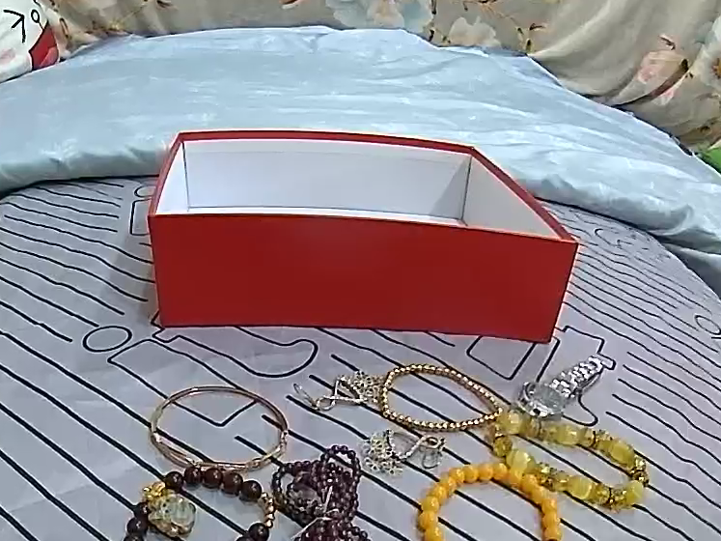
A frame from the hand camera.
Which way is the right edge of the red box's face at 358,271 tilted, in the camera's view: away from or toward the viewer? away
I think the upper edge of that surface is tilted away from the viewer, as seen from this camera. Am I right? no
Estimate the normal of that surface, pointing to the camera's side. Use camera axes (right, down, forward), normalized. [0.15, 0.48, -0.86]
